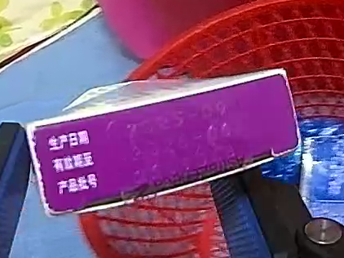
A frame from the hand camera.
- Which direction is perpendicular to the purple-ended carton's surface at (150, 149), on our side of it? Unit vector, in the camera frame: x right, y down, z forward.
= x=0.28, y=-0.01, z=-0.96
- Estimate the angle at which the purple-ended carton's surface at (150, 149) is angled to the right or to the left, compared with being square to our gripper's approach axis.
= right by 11°
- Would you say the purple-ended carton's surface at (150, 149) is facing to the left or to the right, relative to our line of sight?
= right
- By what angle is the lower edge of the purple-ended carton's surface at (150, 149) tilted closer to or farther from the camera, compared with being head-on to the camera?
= farther by 2°
